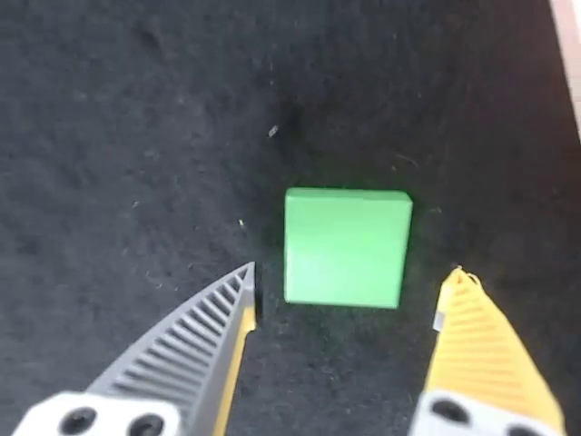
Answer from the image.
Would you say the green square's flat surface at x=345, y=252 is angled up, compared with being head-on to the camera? no
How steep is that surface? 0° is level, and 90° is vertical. 1 degree
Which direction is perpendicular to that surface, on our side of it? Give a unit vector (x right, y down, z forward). [-0.07, 0.33, -0.94]
